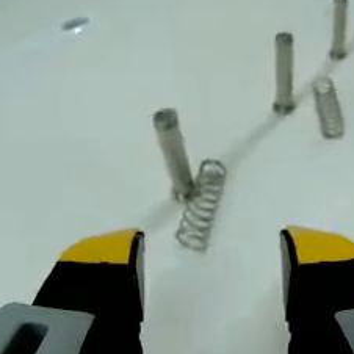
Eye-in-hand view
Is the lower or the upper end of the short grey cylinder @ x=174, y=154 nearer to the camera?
Upper.
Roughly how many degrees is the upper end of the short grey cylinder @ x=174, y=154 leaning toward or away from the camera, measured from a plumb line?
1° away.
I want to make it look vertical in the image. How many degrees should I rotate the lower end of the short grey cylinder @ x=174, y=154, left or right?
Turn it 15° left.
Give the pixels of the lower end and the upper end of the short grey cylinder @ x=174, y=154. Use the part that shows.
x=187, y=200 and x=163, y=109
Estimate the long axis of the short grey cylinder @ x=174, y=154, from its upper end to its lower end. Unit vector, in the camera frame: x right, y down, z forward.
[0.18, 0.65, 0.74]
